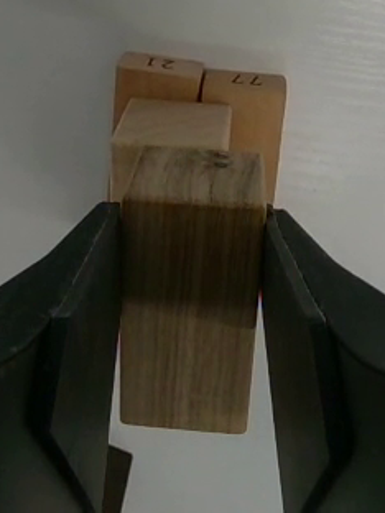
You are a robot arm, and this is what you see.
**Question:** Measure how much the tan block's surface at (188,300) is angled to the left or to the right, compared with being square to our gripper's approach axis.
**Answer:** To the left by 6 deg.

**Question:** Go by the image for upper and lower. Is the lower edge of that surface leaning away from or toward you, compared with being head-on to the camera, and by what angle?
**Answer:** Away from me by 28 deg.

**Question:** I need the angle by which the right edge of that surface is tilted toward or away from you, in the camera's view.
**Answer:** Toward me by 6 deg.

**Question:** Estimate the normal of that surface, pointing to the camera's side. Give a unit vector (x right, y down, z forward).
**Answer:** (-0.08, 0.41, -0.91)

